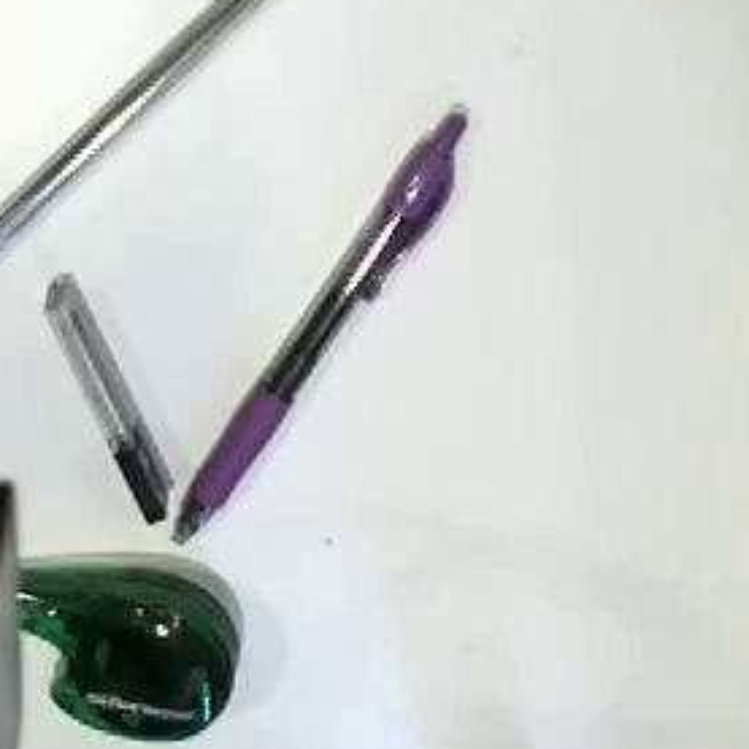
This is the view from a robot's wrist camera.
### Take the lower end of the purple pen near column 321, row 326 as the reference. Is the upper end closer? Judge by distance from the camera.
Yes

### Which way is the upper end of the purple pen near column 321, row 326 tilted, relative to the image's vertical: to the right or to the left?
Right

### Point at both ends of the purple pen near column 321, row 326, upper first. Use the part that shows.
column 472, row 114 and column 173, row 536

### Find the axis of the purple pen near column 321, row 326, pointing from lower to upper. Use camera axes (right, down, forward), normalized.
[0.56, -0.78, -0.29]

